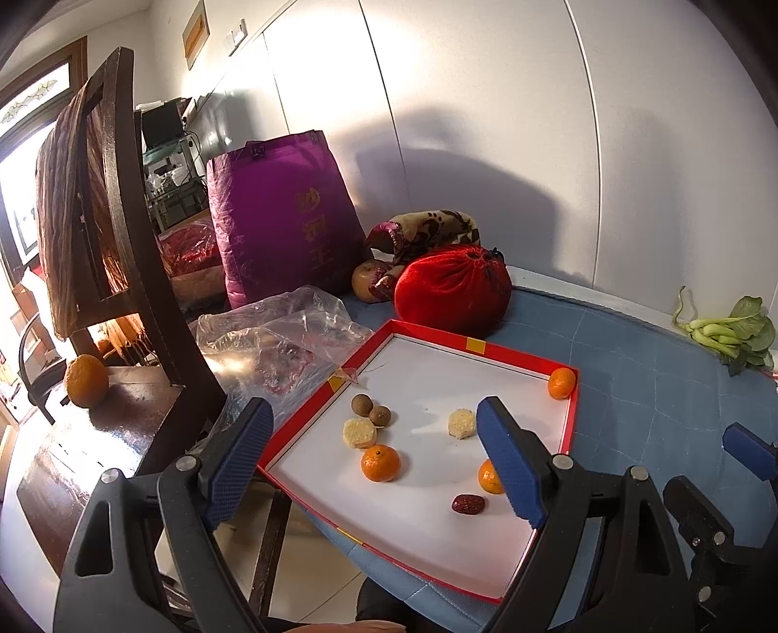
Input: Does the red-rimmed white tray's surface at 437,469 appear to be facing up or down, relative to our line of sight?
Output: Up.
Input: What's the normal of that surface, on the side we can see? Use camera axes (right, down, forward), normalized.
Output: (-0.11, -0.81, -0.57)
